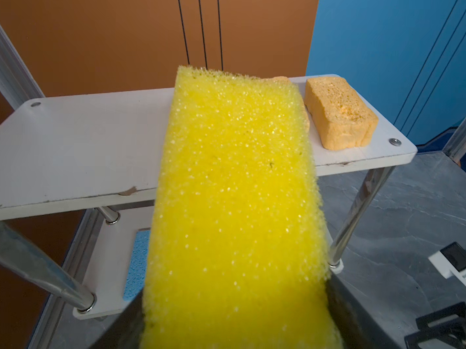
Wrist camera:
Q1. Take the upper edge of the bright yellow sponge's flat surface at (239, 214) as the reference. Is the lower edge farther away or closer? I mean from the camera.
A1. closer

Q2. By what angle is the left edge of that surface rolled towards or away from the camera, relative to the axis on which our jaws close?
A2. 10 deg towards the camera

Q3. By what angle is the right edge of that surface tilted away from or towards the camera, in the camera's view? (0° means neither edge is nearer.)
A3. 10 deg away from the camera

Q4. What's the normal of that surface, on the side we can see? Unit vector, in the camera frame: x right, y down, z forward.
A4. x=0.13, y=-0.41, z=-0.90

